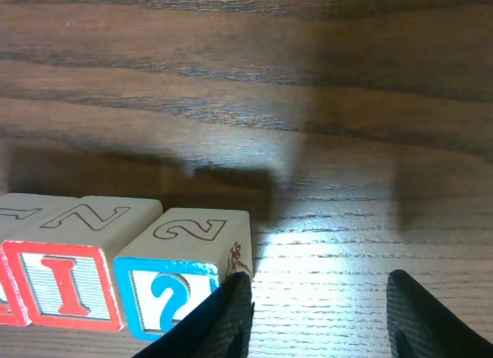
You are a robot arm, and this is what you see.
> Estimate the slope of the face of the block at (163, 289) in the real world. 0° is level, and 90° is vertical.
3 degrees
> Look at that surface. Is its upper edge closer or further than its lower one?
closer
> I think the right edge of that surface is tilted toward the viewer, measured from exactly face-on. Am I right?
yes
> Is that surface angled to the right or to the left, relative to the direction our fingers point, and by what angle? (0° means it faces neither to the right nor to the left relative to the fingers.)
left by 2 degrees
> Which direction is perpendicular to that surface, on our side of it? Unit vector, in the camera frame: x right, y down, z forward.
[-0.24, 0.34, -0.91]
